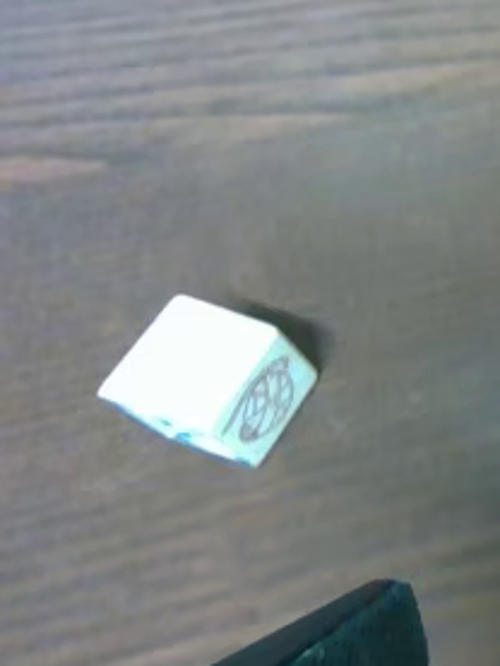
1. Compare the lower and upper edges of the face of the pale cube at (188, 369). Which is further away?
upper
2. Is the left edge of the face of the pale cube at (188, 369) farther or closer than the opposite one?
farther
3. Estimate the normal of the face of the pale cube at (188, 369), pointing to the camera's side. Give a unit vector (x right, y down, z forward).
(-0.39, -0.45, -0.81)
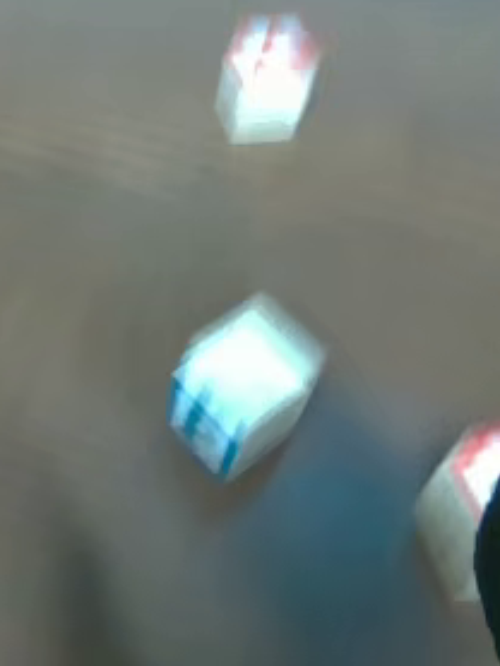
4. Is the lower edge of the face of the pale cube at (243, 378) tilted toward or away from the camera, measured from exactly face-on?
toward
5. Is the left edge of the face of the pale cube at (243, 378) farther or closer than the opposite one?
closer
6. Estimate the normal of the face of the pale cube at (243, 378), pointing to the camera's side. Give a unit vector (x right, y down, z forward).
(0.17, -0.55, -0.82)
